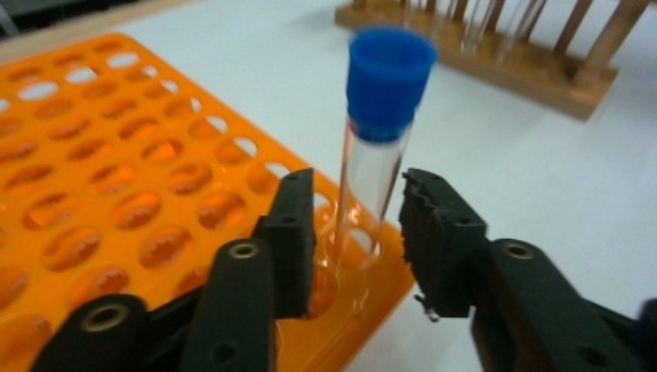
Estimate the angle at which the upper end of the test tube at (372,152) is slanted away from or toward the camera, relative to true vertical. toward by 1 degree
